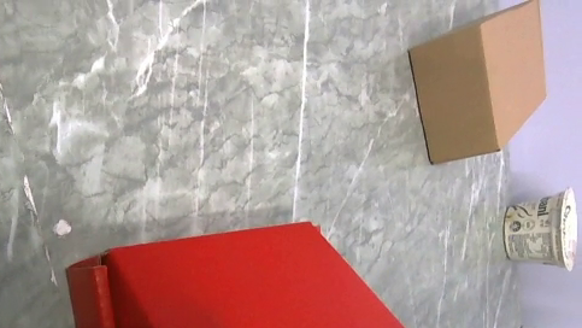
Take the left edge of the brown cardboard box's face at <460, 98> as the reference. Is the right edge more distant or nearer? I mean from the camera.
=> nearer
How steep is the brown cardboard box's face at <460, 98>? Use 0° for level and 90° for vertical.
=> 88°
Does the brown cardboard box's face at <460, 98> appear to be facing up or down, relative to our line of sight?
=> down
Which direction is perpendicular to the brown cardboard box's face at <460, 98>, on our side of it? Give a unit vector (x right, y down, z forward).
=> [-0.54, 0.31, -0.78]
